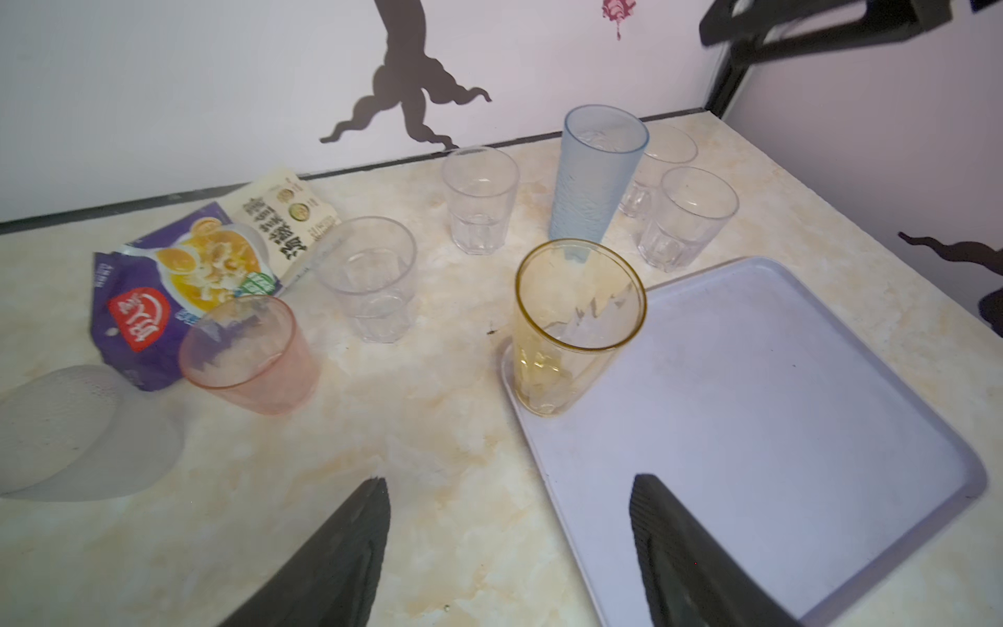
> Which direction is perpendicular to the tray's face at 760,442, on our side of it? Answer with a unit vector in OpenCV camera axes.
[0.06, -0.56, -0.83]
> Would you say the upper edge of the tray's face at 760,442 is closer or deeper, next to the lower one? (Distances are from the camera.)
Deeper
